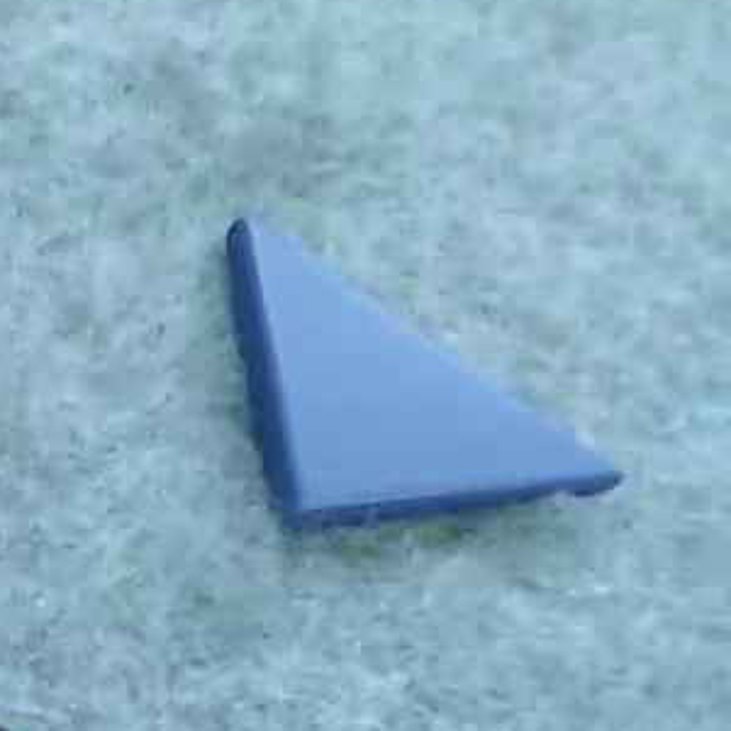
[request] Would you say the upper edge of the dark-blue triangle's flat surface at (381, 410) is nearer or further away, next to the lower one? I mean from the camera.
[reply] Further away
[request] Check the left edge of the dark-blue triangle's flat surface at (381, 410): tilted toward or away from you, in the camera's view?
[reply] Toward
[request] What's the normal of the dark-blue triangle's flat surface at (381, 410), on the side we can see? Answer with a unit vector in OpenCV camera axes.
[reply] (0.33, -0.40, -0.85)
